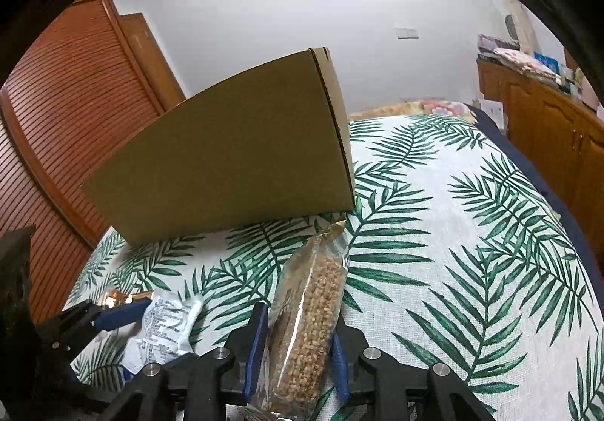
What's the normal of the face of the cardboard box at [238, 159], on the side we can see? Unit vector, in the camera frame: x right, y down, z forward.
(-0.11, 0.68, -0.73)
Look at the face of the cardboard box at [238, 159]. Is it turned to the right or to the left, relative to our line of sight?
To the left.
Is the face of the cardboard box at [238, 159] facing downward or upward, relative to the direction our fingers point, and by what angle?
38° downward.
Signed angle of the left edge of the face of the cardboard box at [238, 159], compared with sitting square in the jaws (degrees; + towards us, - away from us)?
-7
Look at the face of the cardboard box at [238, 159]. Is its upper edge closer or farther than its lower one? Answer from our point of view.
Closer.
